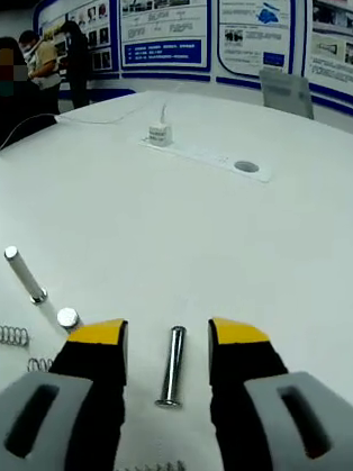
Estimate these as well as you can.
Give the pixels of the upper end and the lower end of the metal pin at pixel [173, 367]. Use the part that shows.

[179, 326] and [167, 407]

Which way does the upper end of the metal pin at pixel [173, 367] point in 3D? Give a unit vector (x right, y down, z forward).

(0.11, -0.61, 0.78)

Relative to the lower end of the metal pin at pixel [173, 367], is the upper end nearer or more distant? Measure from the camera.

More distant.

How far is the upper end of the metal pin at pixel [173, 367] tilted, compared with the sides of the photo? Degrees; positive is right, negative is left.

9

